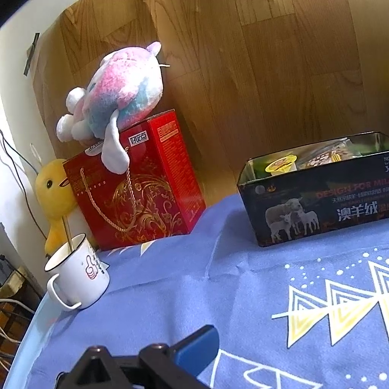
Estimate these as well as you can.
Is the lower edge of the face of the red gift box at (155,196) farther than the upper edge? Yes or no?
Yes

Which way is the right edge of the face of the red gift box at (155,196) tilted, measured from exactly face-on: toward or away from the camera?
Toward

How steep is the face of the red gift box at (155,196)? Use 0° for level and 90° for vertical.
86 degrees

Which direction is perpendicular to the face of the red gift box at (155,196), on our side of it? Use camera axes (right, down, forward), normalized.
x=-0.29, y=0.39, z=-0.87

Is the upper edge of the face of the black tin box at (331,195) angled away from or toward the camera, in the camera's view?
Toward

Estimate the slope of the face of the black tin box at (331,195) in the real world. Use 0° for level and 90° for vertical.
86 degrees

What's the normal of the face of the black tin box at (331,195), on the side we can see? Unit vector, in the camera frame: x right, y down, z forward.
x=-0.25, y=0.36, z=-0.90

